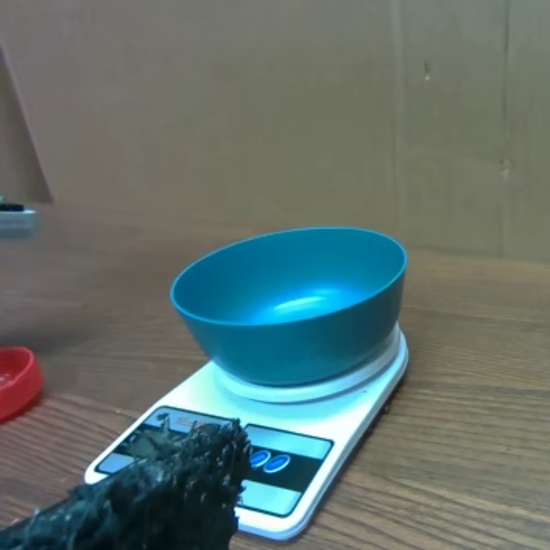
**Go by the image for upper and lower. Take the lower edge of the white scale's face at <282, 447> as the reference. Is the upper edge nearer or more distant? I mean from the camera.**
More distant.

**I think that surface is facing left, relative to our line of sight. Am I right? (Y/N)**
Y

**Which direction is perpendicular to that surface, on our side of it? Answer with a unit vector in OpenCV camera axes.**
(-0.22, -0.86, -0.47)

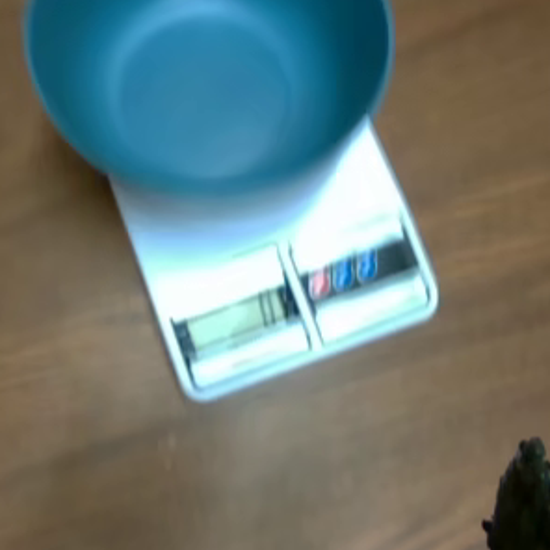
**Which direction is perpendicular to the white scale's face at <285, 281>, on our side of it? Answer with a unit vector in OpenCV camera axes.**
(0.17, -0.12, -0.98)

